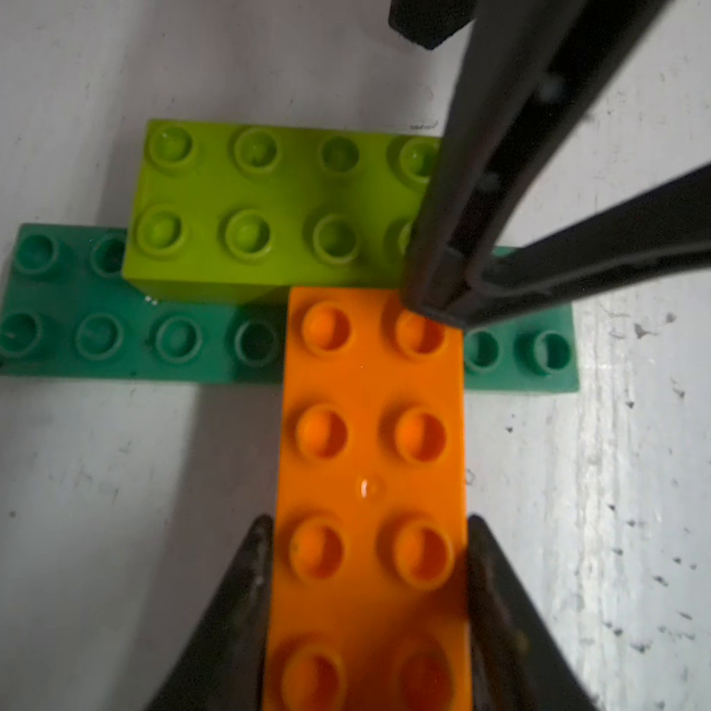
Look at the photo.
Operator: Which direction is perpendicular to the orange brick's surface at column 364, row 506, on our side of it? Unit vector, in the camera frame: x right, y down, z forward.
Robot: (0.03, -0.14, -0.99)
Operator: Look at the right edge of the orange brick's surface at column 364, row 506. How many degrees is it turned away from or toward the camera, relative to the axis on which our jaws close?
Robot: 3° away.
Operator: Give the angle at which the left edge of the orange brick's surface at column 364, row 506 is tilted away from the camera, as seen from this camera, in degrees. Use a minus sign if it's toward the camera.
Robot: -3
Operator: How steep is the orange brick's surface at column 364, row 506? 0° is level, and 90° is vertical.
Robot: 3°.
